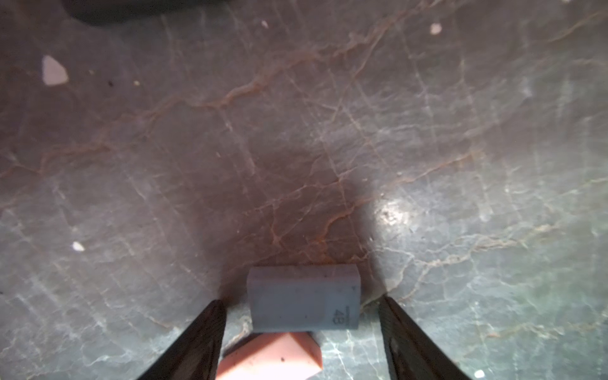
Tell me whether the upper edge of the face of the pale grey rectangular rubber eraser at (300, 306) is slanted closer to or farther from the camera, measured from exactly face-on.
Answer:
closer to the camera
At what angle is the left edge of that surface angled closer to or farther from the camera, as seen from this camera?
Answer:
farther from the camera by 3°
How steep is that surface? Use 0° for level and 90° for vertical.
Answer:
1°
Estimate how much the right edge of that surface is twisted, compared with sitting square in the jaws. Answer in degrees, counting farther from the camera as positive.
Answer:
-1
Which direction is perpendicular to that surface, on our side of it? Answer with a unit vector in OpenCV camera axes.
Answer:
[-0.02, 0.29, -0.96]
